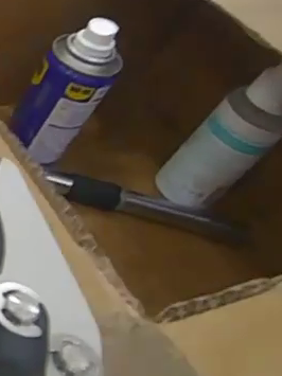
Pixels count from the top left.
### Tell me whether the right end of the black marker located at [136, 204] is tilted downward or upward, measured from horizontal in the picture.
Down

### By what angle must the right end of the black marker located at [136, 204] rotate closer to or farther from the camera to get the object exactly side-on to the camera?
Turn it closer to the camera by 27°

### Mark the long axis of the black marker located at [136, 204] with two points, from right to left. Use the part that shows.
[244, 233] and [39, 179]

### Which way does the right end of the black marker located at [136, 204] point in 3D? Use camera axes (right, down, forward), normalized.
(0.86, 0.25, 0.44)

